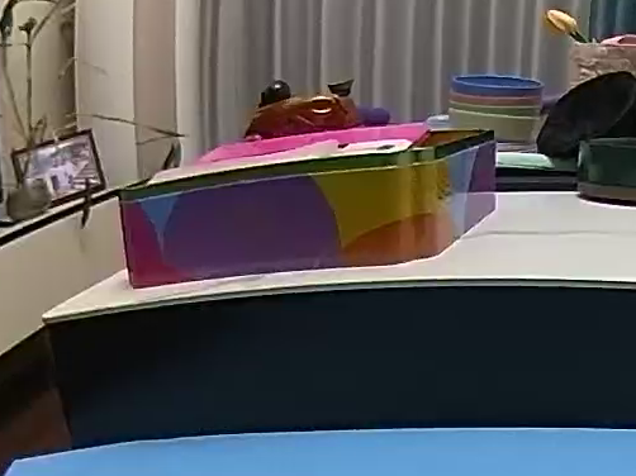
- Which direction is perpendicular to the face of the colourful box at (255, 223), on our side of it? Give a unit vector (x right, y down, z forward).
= [-0.39, 0.19, -0.90]
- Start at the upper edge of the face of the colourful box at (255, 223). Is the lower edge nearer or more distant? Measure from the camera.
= more distant
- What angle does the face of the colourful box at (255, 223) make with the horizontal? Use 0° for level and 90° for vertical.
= 89 deg
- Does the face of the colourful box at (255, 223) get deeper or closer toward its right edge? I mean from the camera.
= closer
